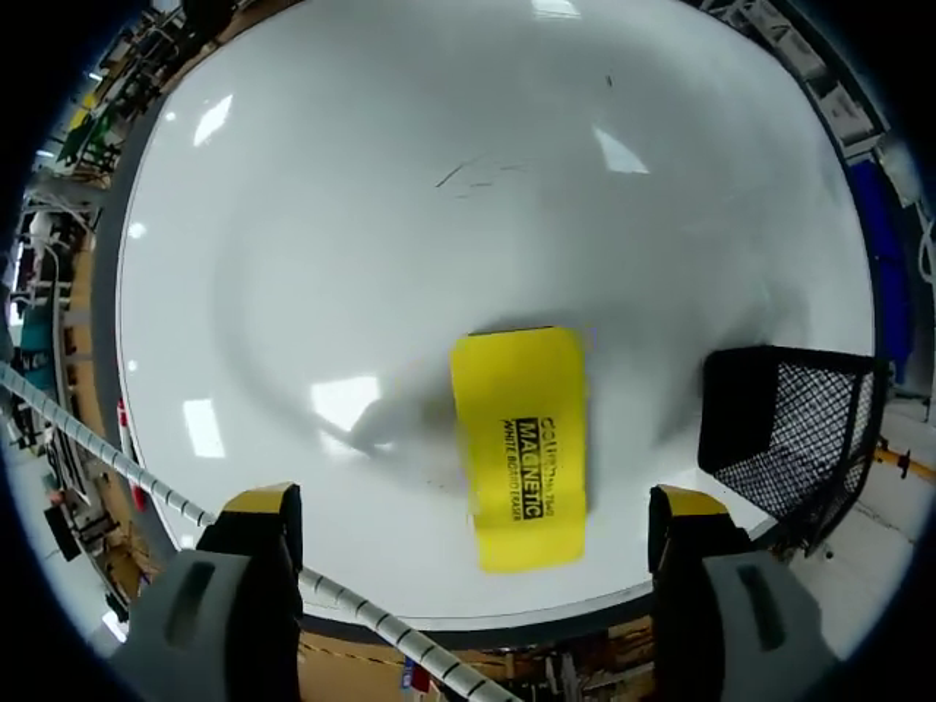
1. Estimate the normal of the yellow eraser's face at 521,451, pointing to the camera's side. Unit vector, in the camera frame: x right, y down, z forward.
x=-0.11, y=0.05, z=-0.99
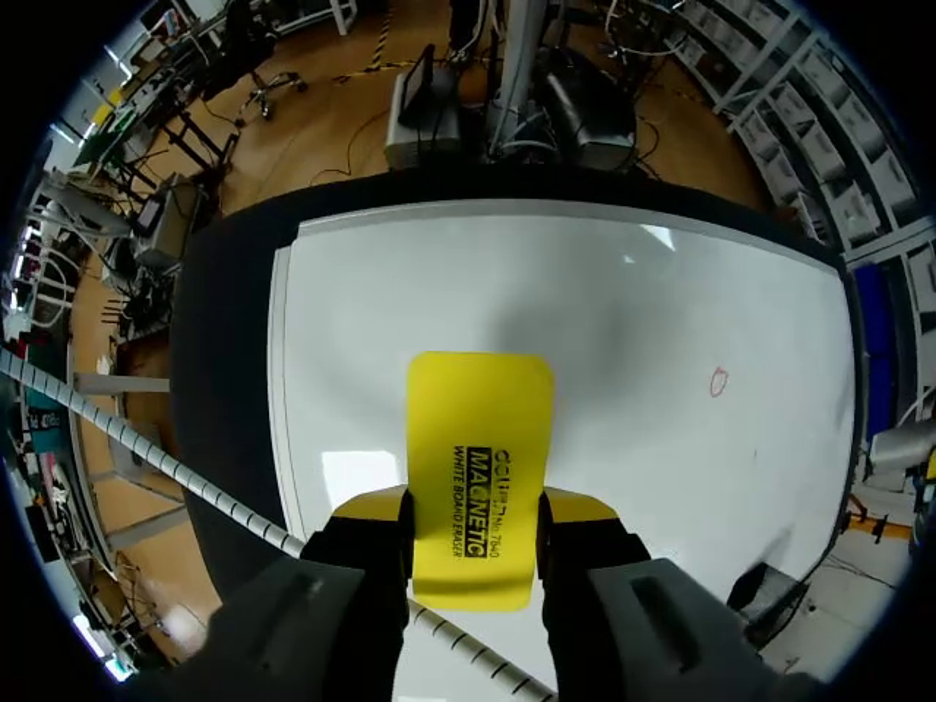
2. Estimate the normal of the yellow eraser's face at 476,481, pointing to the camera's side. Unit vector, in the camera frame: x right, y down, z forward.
x=-0.01, y=-0.10, z=-1.00
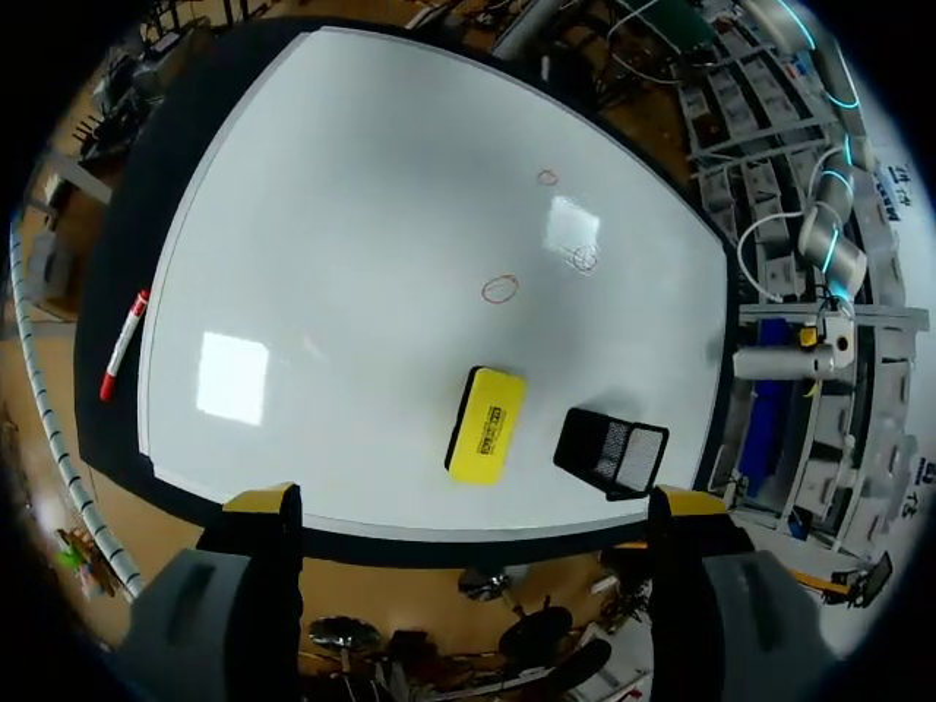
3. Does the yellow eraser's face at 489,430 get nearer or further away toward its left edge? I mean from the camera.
Nearer.
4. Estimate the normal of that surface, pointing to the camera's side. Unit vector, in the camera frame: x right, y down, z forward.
x=0.30, y=0.02, z=-0.95
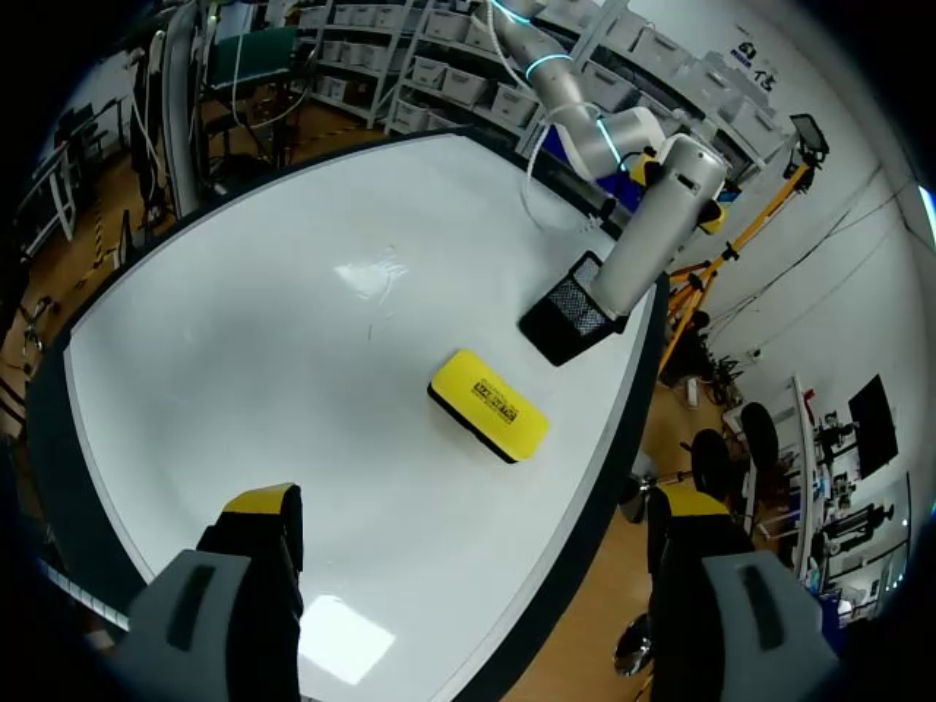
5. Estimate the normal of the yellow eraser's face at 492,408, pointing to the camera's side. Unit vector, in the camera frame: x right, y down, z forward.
x=0.25, y=-0.45, z=-0.86
